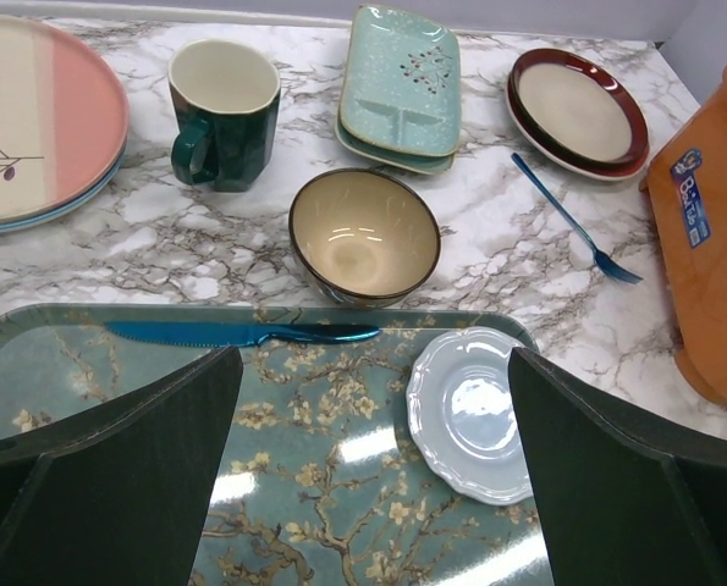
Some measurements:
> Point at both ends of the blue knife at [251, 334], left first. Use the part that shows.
[103, 333] and [379, 334]
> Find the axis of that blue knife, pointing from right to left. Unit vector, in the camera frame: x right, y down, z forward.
x=-0.97, y=-0.03, z=-0.23
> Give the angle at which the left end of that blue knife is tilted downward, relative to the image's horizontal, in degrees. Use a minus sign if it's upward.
0
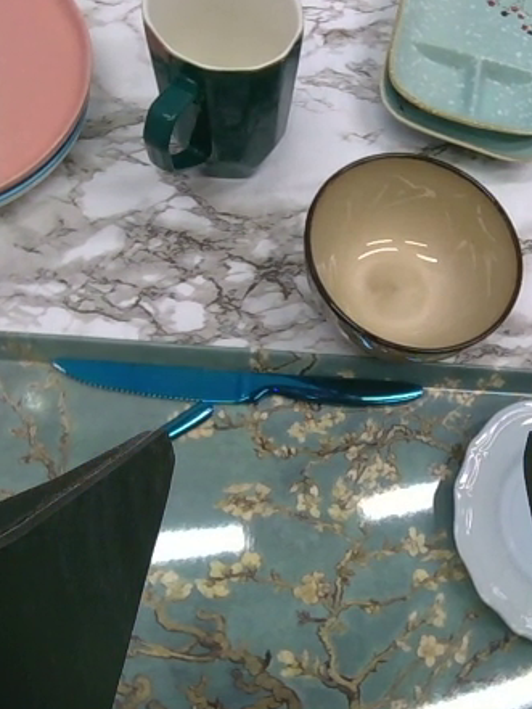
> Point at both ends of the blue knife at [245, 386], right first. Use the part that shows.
[421, 396] and [51, 374]
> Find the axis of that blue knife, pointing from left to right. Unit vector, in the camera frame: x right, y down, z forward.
x=1.00, y=0.07, z=0.02
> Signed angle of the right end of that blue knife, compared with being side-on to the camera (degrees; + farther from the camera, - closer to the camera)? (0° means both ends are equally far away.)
0
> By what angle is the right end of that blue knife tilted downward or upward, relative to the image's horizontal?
3° down.
